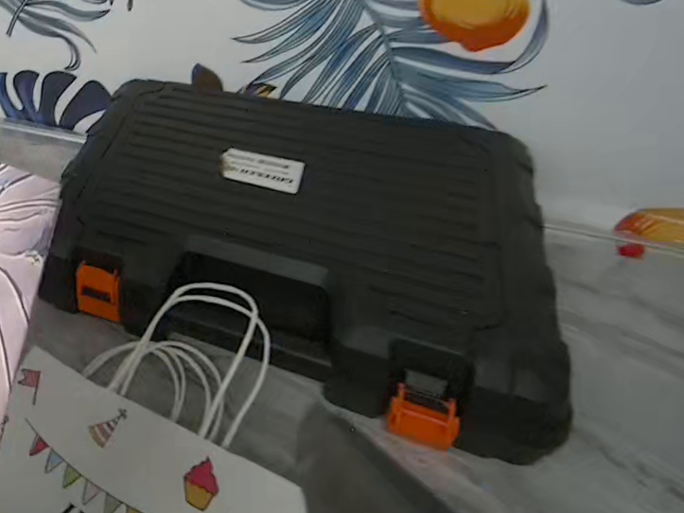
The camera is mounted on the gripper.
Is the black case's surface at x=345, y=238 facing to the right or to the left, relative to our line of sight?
right
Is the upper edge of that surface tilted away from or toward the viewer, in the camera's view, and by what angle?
away by 49 degrees
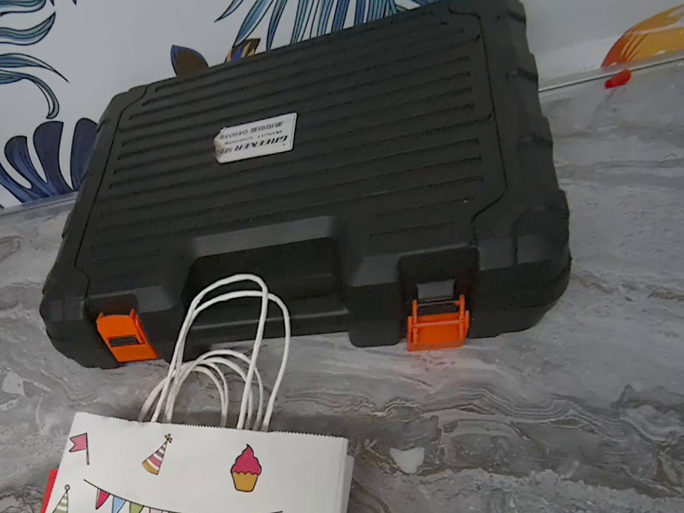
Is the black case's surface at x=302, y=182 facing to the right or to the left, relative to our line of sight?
left
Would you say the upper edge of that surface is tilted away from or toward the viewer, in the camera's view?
away
